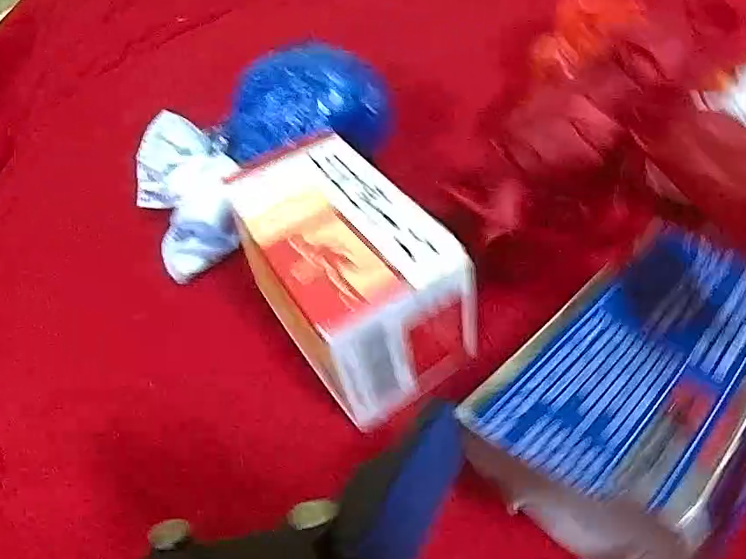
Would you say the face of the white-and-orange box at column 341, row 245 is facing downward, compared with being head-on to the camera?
Nope.

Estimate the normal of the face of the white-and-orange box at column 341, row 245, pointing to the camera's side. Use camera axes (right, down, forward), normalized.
x=-0.15, y=-0.67, z=-0.73

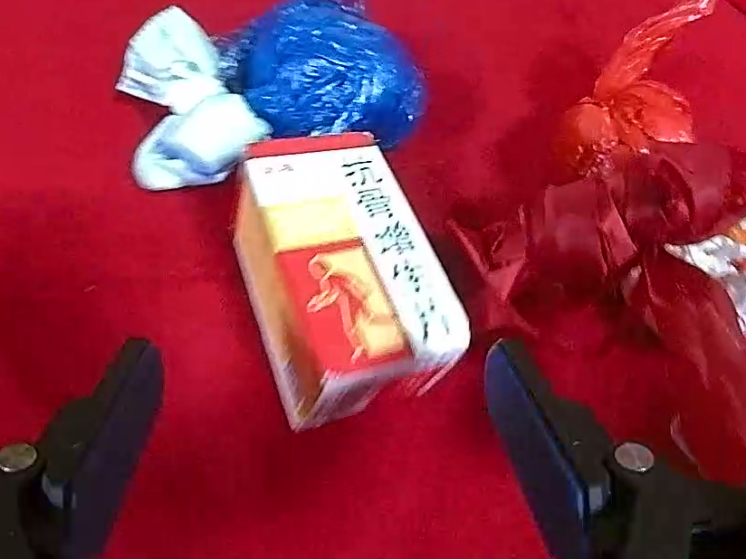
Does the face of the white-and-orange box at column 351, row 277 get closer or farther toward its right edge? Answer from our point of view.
Farther.

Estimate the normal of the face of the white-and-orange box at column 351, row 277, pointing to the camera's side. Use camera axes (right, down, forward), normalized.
x=0.26, y=-0.48, z=-0.84

